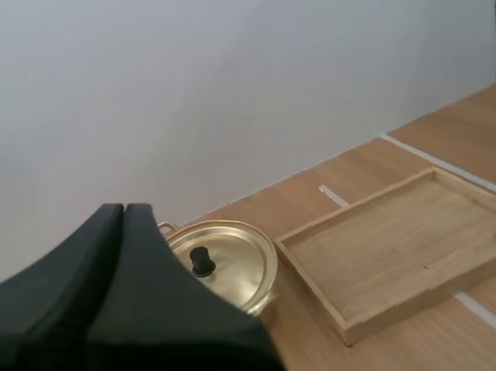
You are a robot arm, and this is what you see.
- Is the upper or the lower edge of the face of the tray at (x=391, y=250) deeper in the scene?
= Upper.
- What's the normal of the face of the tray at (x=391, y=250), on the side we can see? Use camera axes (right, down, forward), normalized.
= x=-0.23, y=-0.80, z=-0.56
